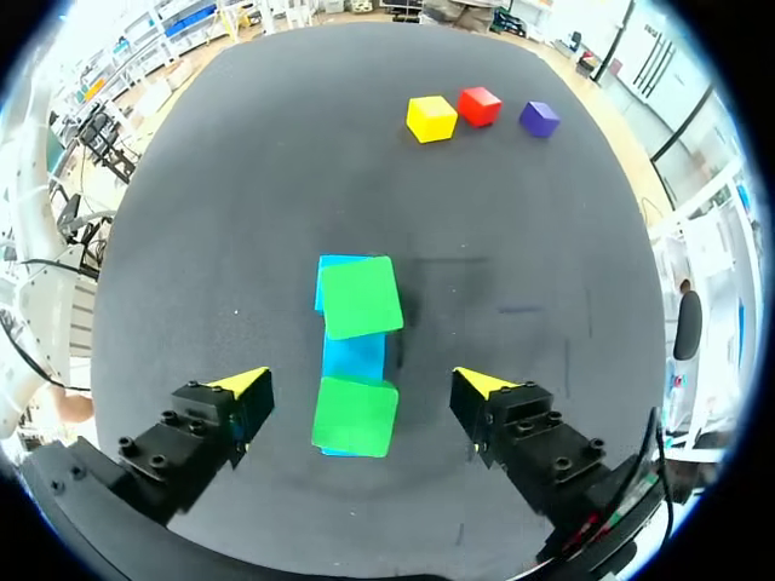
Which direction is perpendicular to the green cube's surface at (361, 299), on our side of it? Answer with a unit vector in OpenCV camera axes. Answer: (0.05, -0.21, -0.98)
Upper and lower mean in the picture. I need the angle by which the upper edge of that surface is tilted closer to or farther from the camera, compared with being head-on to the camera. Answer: farther from the camera by 10 degrees
